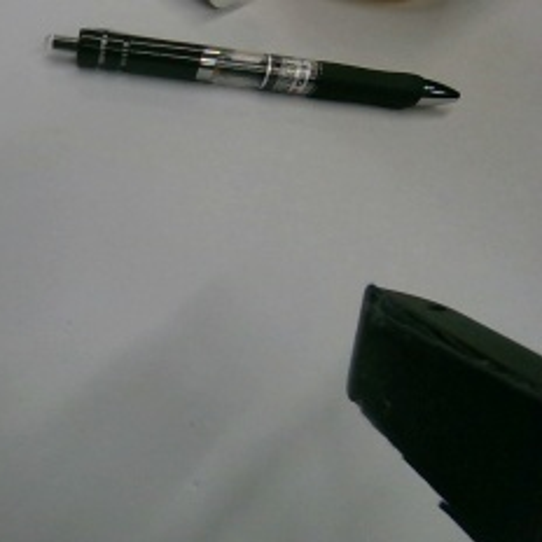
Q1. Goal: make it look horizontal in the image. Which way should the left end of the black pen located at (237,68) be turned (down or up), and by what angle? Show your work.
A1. Ends: left (51,43); right (458,98)
Result: turn it 8° down

